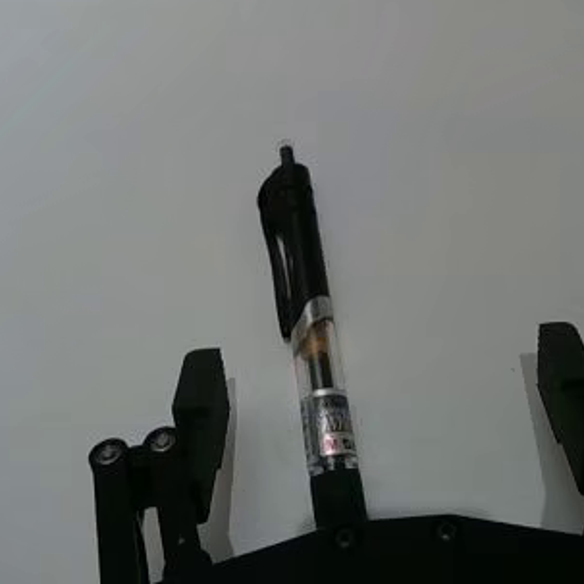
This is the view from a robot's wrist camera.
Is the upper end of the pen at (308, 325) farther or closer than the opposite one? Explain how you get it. Ends: upper (276, 146); lower (343, 525)
Axis, lower to upper (right, down, forward): [-0.16, -0.89, 0.43]
Result: Farther
